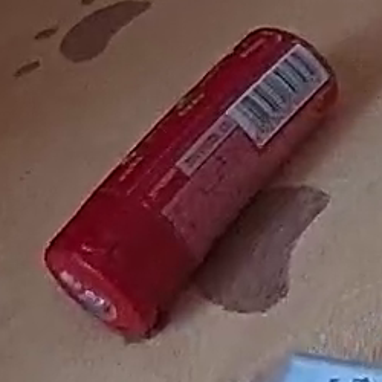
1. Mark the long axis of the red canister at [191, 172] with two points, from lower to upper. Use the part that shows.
[81, 306] and [310, 44]
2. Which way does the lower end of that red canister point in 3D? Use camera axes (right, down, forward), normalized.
(-0.61, 0.66, -0.44)
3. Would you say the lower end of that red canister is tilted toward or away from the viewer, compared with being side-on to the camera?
toward
